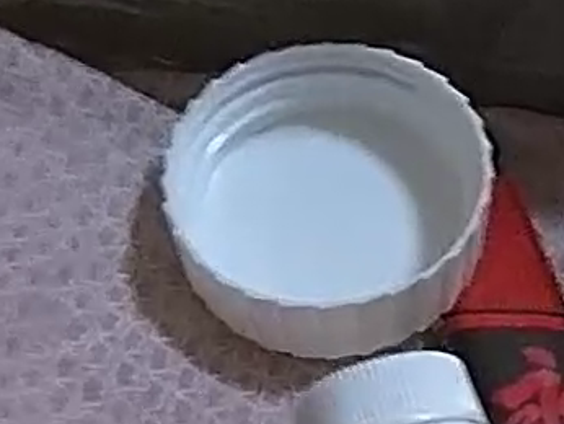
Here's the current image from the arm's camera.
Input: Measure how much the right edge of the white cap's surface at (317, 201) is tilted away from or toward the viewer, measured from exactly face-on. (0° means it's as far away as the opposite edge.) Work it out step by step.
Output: Normal (right, down, forward): x=0.00, y=-0.56, z=-0.83
Result: Away from the viewer by 2 deg.
